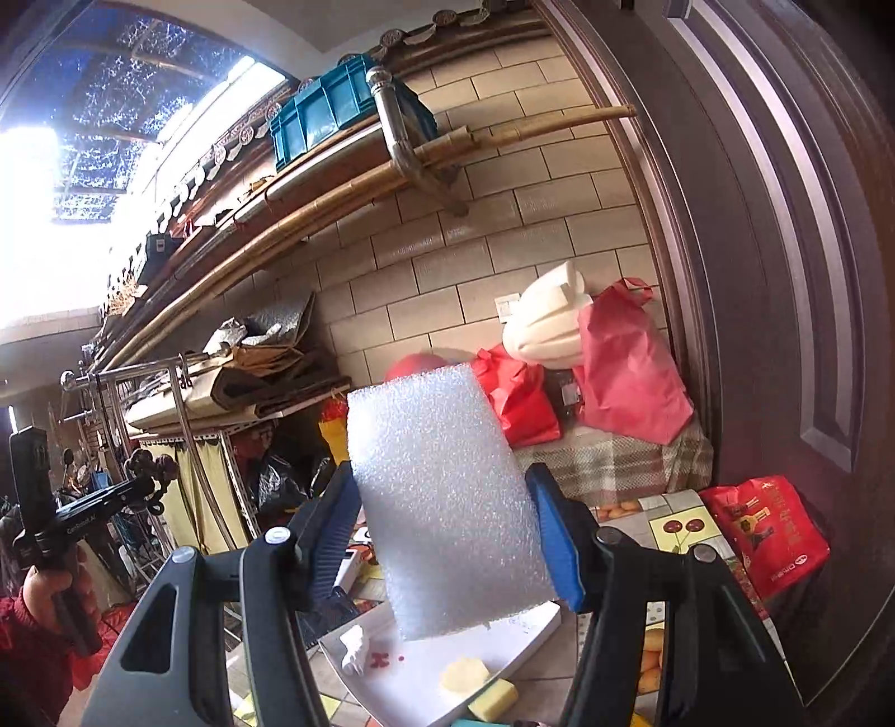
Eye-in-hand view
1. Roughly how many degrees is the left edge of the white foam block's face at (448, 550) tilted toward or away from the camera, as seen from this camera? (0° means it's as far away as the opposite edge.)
Away by 8°.
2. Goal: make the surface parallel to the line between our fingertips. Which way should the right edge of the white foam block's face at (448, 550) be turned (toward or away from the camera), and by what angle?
Turn it away from the camera by 9°.
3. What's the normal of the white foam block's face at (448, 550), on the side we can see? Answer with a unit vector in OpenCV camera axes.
x=-0.14, y=-0.53, z=-0.83
